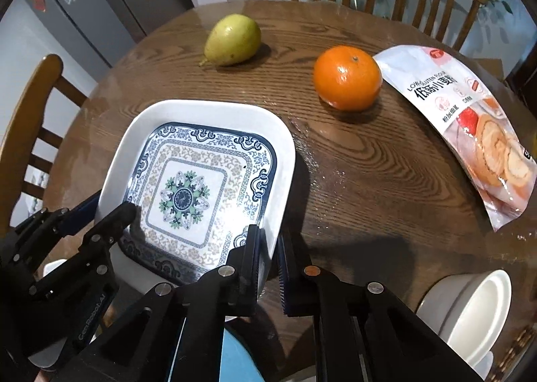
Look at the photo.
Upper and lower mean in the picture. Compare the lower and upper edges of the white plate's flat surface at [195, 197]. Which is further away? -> Upper
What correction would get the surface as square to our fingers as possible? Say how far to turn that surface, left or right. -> Turn it right by 8 degrees
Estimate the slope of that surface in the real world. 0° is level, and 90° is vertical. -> 1 degree
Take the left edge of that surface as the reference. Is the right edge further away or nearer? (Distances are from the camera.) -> Nearer
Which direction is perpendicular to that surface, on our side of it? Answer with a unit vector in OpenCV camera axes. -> x=-0.10, y=-0.22, z=-0.97
